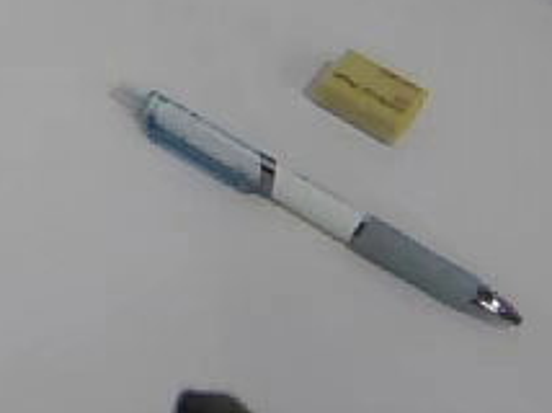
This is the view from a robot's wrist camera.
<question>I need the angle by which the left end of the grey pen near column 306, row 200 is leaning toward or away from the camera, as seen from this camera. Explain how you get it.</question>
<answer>Ends: left column 115, row 90; right column 518, row 322
Axis, right to left (right, down, forward): [-0.85, -0.51, 0.14]
Result: away from the camera by 7 degrees</answer>
